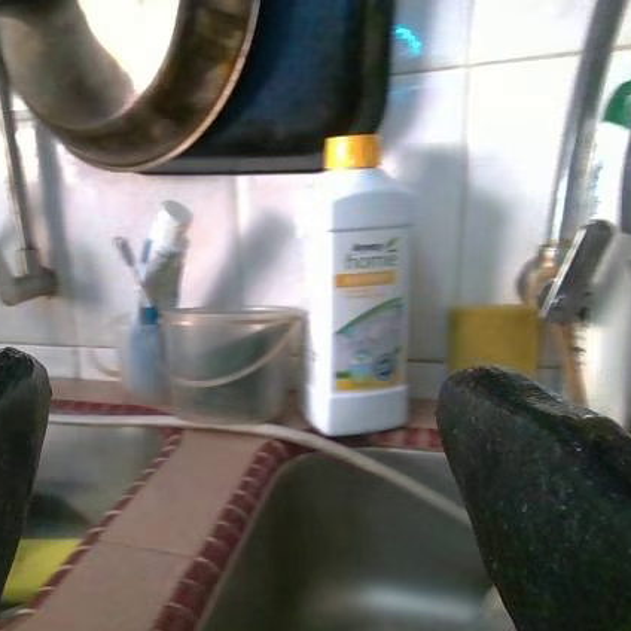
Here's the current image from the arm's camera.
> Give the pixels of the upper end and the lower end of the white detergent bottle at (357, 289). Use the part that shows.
(356, 135) and (358, 436)
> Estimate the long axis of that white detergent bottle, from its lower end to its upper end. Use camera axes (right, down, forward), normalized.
(-0.03, -0.98, -0.21)
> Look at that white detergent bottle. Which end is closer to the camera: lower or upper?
upper
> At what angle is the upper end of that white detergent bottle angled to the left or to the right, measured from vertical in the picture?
0 degrees
